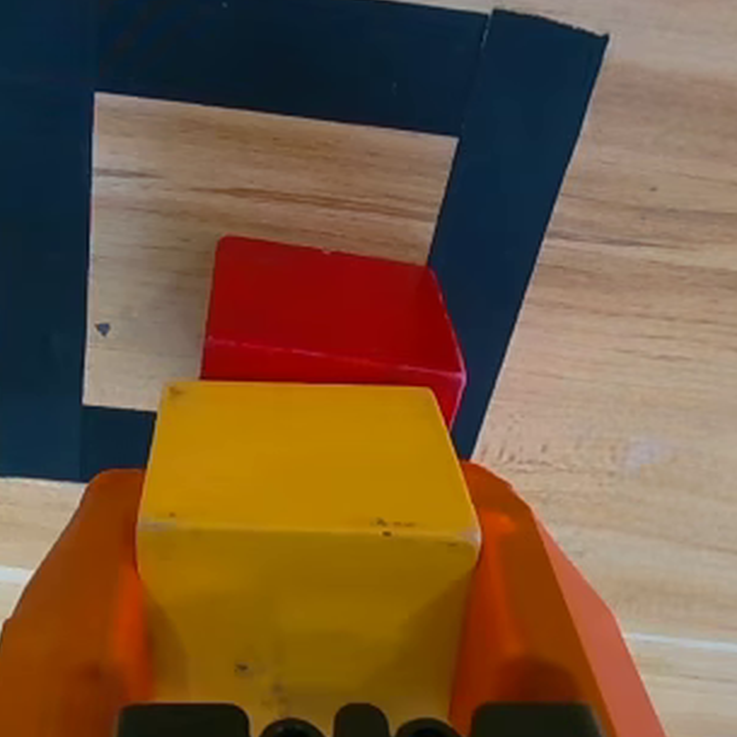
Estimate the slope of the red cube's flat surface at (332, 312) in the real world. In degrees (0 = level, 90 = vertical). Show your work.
Normal (right, down, forward): [0.21, -0.86, -0.47]
Up: [0.09, 0.50, -0.86]
Result: 90 degrees
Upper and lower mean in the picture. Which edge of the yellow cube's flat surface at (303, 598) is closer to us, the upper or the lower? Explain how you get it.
Normal (right, down, forward): [0.09, 0.45, -0.89]
Result: upper
